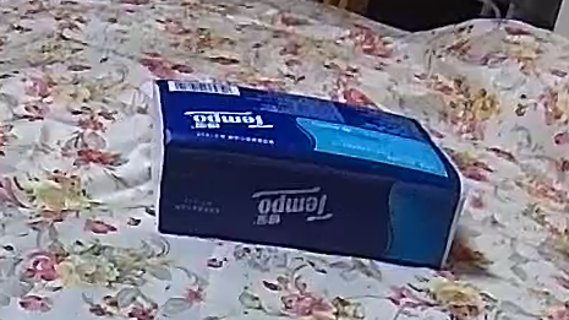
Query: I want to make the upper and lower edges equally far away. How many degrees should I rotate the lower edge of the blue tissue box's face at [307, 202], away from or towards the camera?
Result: Turn it towards the camera by 24°
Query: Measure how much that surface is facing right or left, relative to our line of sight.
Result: Right by 10°
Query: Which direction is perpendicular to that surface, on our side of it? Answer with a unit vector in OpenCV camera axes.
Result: (0.14, 0.36, -0.92)
